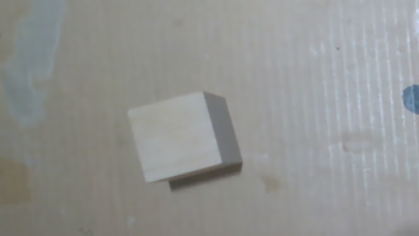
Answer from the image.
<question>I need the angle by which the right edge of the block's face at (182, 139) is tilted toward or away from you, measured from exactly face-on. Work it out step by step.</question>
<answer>Normal (right, down, forward): [-0.30, -0.05, -0.95]
Result: toward by 20°</answer>
